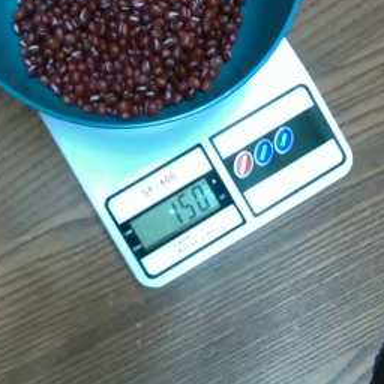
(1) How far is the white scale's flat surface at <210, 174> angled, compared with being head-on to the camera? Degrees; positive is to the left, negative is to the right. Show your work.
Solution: Normal (right, down, forward): x=0.13, y=0.02, z=-0.99
Result: -10
